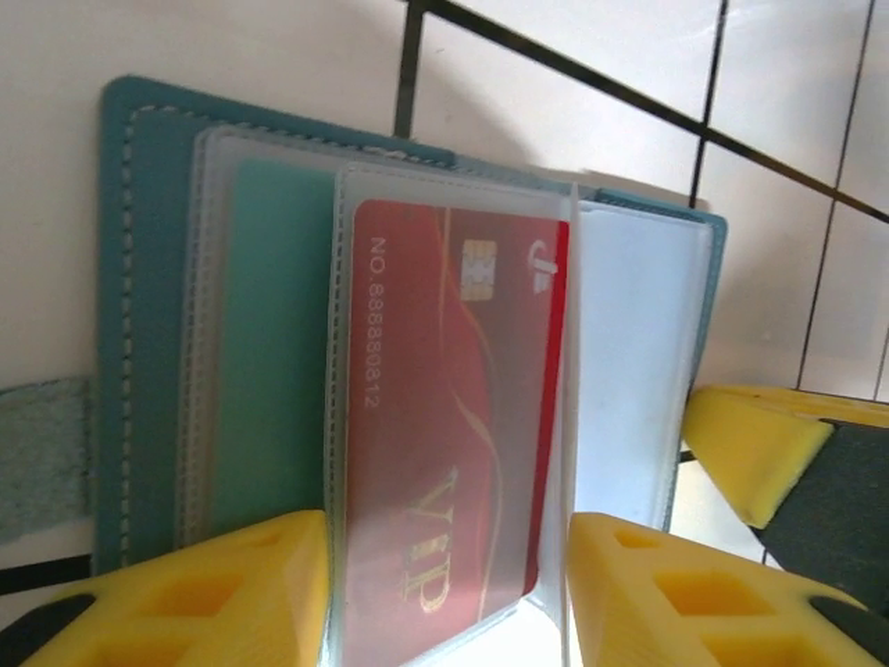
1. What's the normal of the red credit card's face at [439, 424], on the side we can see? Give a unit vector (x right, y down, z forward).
[0.59, 0.16, -0.79]
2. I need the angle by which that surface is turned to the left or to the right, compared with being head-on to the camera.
38° to the right
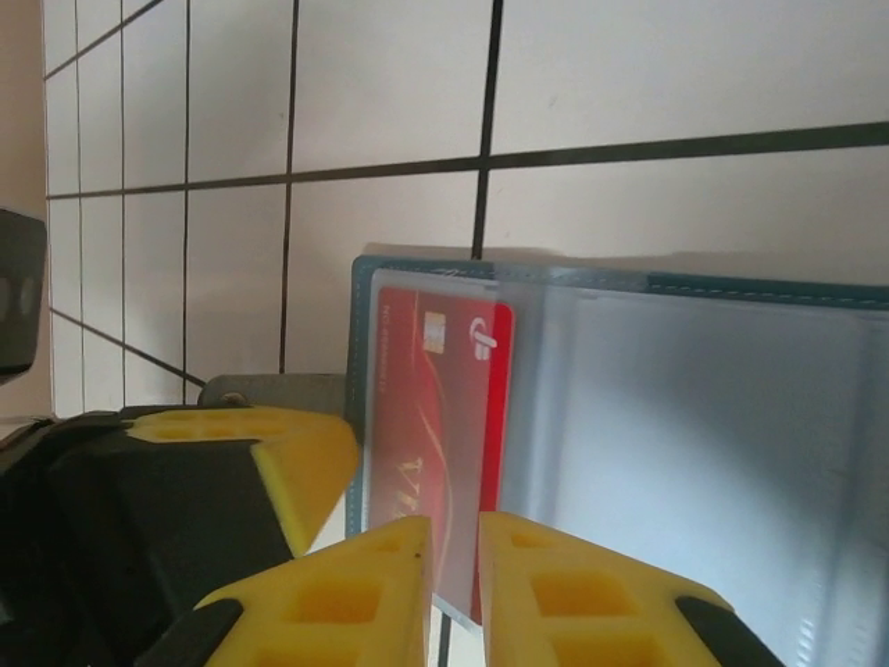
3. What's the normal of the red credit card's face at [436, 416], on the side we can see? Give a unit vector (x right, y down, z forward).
[-0.70, 0.06, -0.71]
